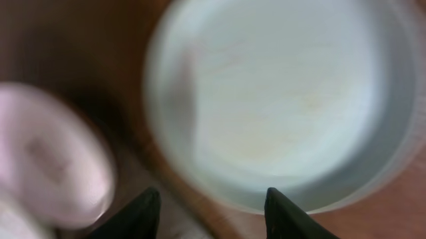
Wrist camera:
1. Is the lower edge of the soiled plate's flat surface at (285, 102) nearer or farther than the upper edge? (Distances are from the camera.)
farther
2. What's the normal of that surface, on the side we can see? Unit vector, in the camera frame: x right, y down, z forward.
x=-0.33, y=0.28, z=-0.90
